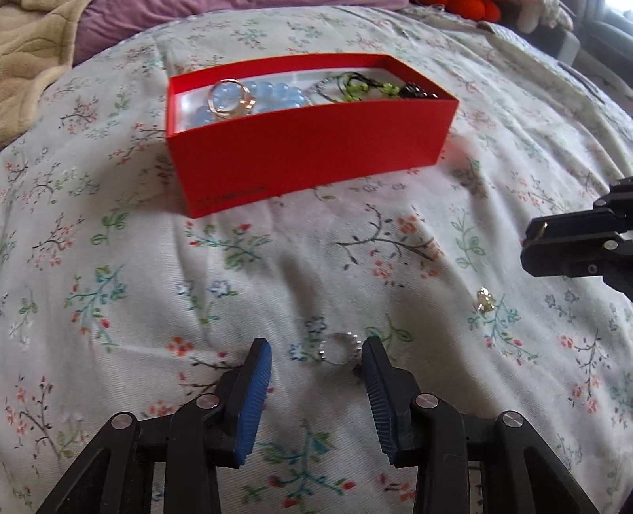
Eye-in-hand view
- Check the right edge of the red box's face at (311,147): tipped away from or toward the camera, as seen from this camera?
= away
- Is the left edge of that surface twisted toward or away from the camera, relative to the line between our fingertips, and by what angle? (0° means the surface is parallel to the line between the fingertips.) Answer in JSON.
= {"direction": "toward", "degrees": 21}
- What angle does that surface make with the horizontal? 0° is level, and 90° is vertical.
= 87°
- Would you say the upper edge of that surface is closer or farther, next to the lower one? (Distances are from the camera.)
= closer
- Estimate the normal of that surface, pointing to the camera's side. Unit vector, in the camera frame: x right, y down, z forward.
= [0.36, 0.77, -0.53]
